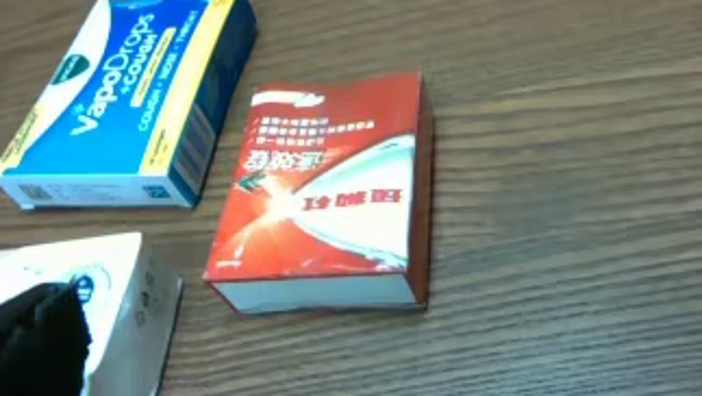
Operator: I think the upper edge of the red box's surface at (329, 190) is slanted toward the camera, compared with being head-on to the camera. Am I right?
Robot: No.
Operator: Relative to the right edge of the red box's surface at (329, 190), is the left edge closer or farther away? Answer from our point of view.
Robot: Farther away.
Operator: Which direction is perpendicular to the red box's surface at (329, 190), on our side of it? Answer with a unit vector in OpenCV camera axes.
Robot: [-0.25, -0.55, -0.80]
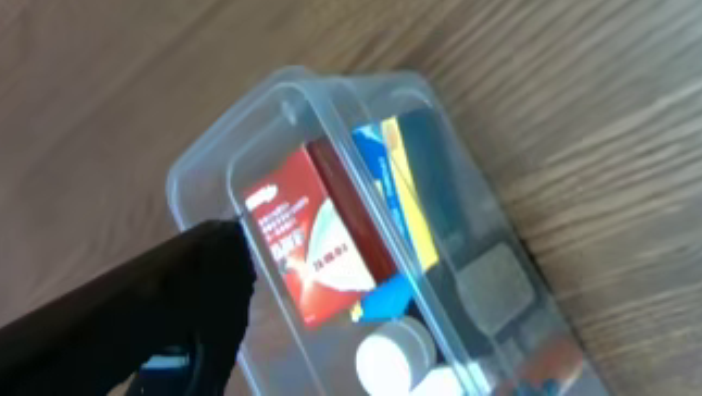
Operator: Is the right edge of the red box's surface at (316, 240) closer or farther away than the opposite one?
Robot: Closer.
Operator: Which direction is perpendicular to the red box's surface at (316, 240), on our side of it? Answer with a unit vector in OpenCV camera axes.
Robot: [-0.72, 0.30, -0.63]
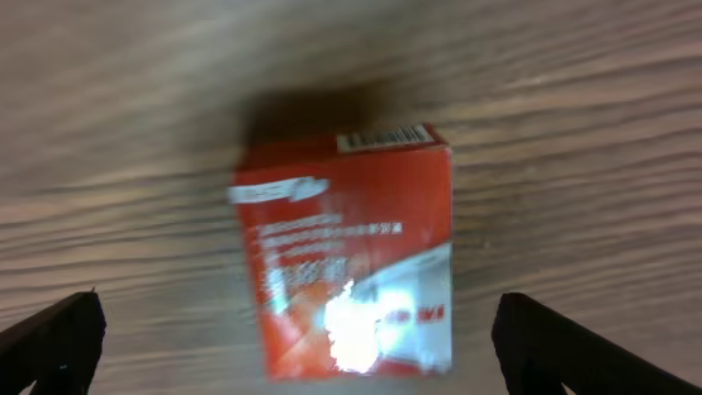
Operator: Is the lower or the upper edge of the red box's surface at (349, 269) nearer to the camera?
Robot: The upper edge.
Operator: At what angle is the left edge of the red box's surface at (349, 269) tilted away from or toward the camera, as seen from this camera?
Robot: Toward the camera by 6 degrees.
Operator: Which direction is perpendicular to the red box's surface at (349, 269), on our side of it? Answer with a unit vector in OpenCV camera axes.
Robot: [0.09, 0.39, -0.92]
